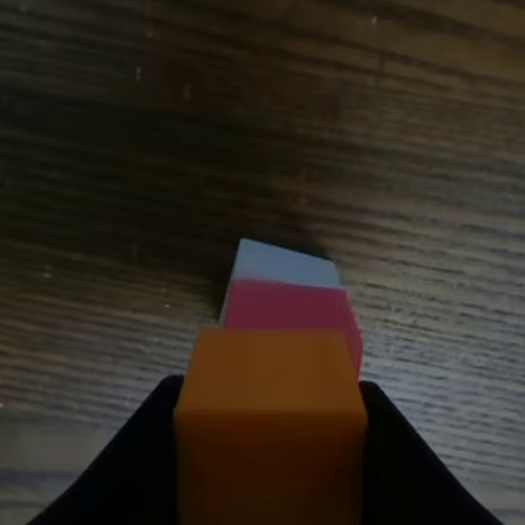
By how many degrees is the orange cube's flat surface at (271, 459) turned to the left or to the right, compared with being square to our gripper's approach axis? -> To the right by 4 degrees.
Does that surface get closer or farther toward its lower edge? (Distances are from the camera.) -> Farther.
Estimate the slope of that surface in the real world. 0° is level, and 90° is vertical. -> 1 degree.
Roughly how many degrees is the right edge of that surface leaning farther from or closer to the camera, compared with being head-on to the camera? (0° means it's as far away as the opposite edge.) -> Farther from the camera by 1 degree.
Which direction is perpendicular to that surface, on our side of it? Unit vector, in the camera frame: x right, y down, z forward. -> (0.01, 0.28, -0.96)
